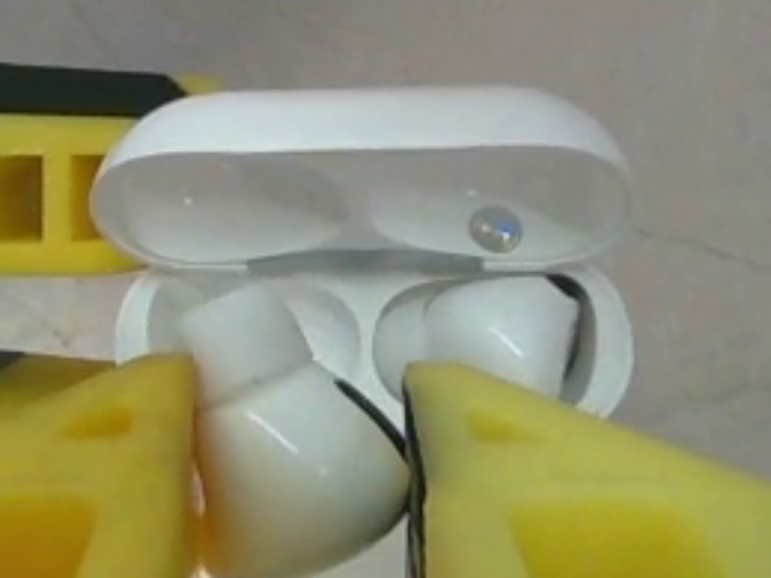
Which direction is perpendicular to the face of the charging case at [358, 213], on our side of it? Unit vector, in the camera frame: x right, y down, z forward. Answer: x=-0.02, y=0.79, z=-0.62
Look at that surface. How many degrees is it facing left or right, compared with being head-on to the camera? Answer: 3 degrees left
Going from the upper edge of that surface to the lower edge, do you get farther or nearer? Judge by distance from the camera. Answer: Farther
